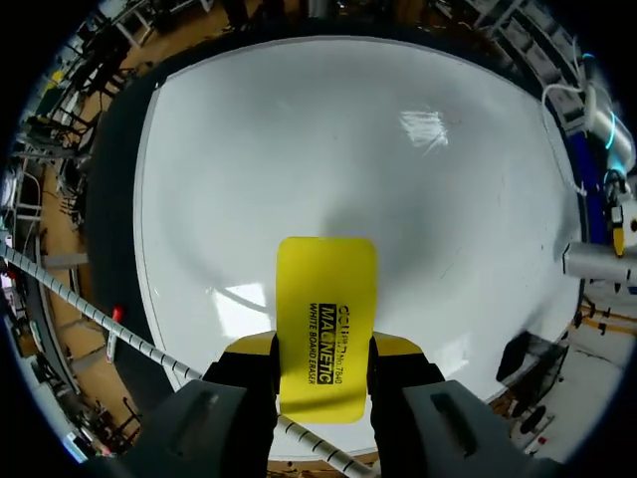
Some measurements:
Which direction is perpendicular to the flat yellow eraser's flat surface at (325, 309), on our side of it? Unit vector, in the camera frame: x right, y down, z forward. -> (0.02, -0.16, -0.99)
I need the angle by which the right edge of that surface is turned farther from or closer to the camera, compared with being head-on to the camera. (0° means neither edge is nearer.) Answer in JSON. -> {"direction": "farther", "degrees": 3}
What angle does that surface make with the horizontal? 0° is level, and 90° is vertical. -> 8 deg
